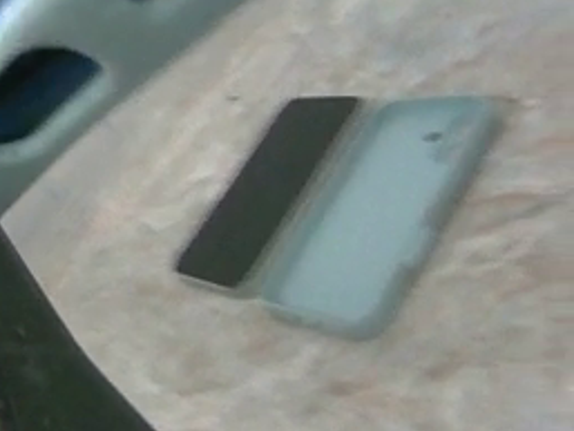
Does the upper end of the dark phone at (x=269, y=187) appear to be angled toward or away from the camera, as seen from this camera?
Away
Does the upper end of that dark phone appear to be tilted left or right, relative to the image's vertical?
Right
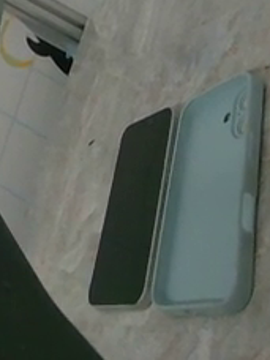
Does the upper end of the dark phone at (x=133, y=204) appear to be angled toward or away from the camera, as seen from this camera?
Away
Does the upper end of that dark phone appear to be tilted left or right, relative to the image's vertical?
Right
